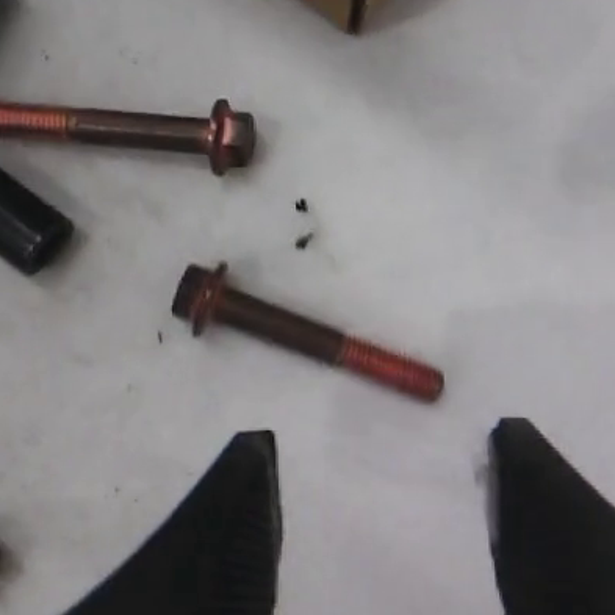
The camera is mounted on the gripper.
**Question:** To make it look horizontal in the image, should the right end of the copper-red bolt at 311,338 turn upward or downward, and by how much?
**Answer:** turn it 21° upward

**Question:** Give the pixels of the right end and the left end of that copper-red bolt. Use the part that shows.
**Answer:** 443,389 and 178,287

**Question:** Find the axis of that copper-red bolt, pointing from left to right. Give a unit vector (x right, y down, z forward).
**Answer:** x=0.93, y=0.36, z=-0.01

